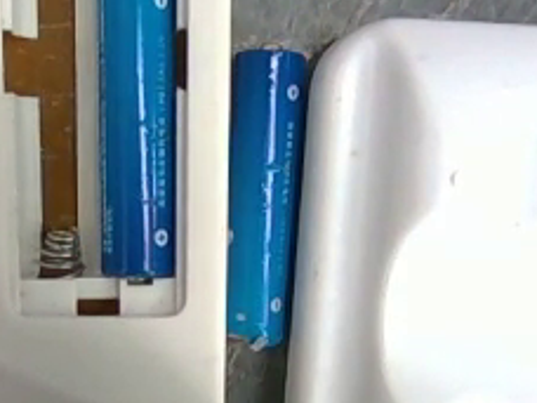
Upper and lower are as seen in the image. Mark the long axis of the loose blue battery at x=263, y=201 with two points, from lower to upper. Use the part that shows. x=257, y=347 and x=268, y=48
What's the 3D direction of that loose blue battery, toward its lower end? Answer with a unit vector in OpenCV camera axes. (-0.03, 1.00, -0.04)
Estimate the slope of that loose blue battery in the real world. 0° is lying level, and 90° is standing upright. 4 deg
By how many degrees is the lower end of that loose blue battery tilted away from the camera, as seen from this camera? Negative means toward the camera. -2
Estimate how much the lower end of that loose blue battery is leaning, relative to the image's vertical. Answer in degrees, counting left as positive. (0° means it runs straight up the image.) 2
